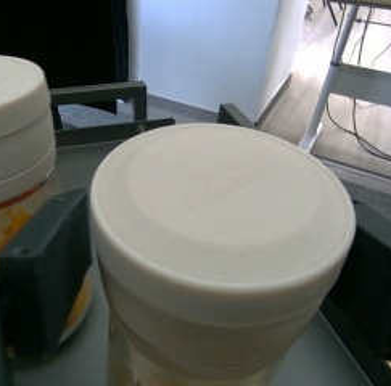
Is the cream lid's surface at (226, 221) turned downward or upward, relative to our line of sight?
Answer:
Up
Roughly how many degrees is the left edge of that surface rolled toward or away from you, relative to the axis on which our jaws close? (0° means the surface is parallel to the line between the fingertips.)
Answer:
Toward by 3°
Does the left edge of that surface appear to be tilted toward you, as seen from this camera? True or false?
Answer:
True
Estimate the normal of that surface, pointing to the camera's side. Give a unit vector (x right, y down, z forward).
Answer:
x=0.11, y=-0.72, z=-0.68
